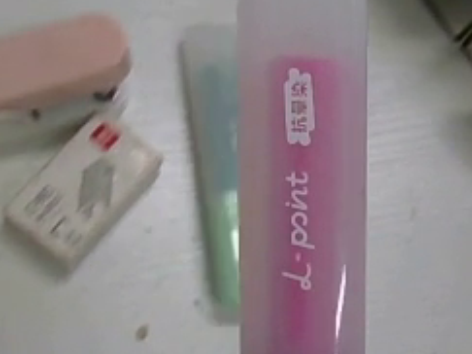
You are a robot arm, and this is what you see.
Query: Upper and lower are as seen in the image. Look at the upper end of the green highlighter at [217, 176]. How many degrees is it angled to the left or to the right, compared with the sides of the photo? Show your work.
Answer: Ends: upper [207, 26]; lower [227, 316]
Result: To the left by 4 degrees.
